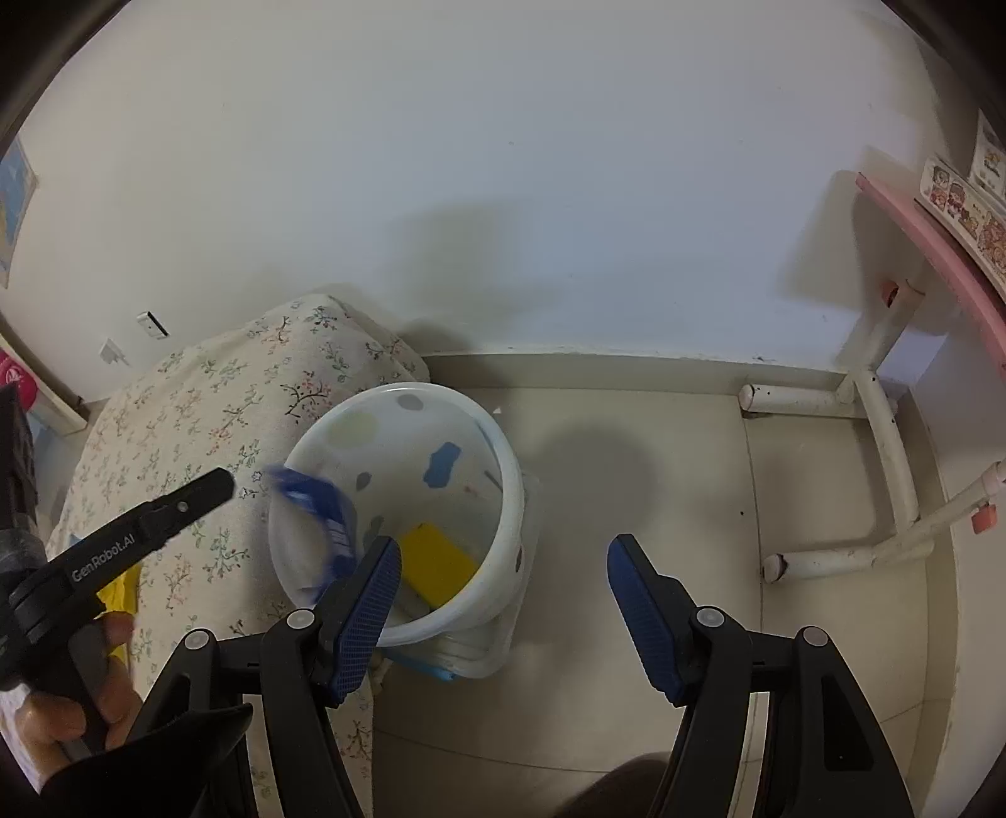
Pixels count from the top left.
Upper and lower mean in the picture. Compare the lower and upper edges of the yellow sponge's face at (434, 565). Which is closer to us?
lower

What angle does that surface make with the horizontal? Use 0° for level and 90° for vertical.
22°

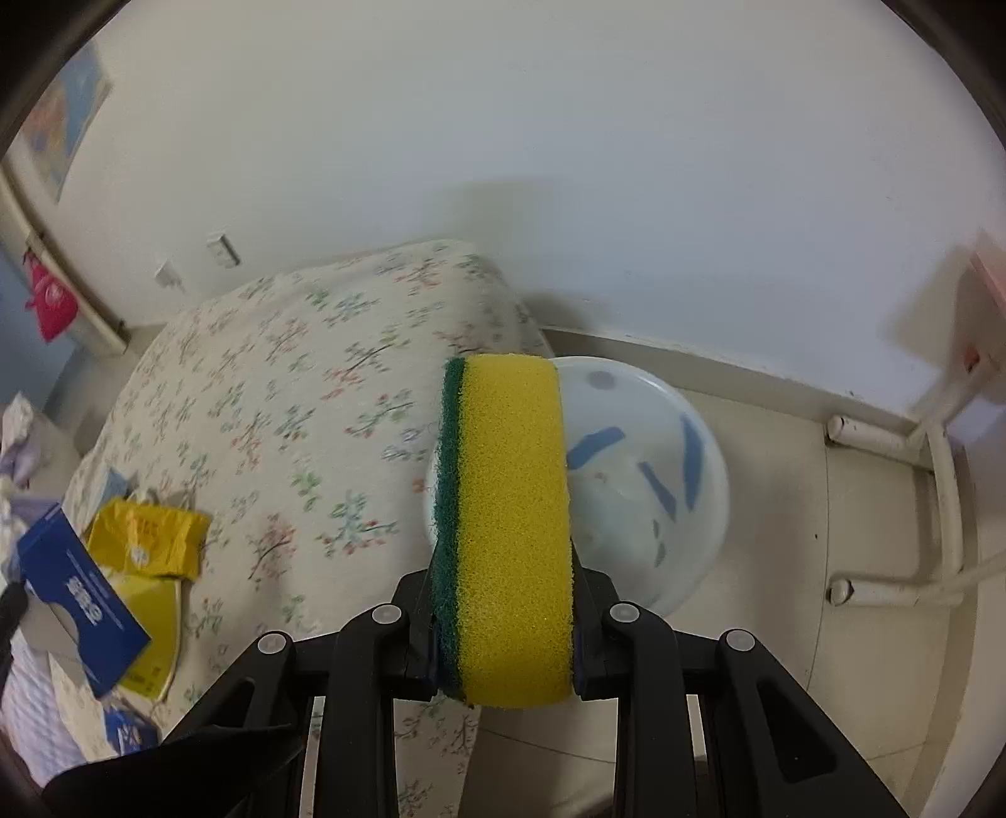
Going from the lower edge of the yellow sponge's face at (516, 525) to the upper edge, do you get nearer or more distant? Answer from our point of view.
more distant

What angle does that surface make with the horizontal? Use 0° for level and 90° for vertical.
15°

